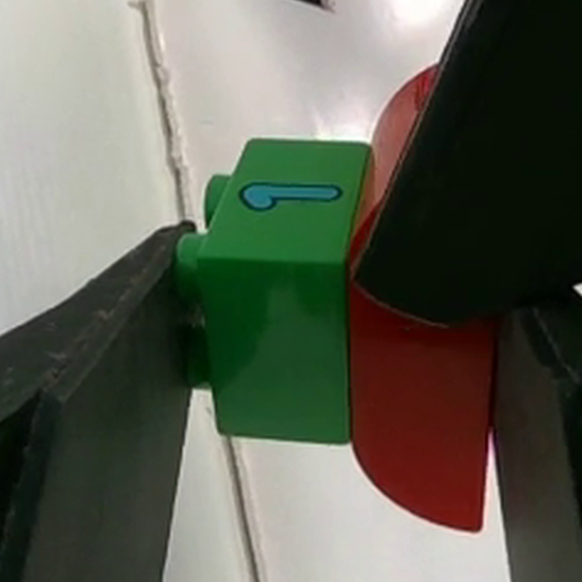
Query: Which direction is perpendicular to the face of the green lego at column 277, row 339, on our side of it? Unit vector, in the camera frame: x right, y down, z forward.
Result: (-0.21, 0.62, -0.76)
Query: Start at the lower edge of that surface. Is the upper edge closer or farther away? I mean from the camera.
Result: Closer
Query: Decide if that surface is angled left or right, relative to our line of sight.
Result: Left
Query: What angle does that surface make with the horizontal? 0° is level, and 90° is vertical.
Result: 80°
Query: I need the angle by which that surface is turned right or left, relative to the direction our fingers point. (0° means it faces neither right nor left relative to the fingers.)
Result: 9° left
